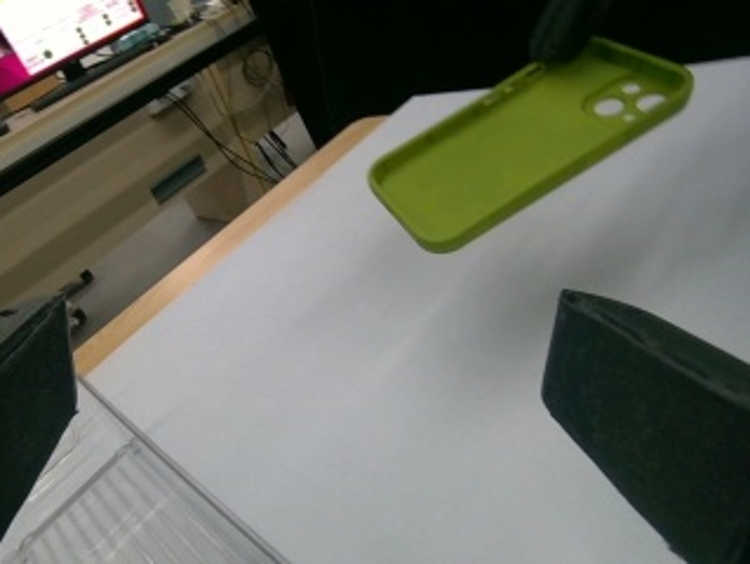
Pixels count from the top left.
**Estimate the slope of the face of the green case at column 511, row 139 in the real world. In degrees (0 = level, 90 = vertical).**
18 degrees

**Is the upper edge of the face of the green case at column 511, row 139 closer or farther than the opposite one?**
farther

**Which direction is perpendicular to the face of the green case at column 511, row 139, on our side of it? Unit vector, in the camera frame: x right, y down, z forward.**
x=-0.24, y=-0.54, z=-0.81

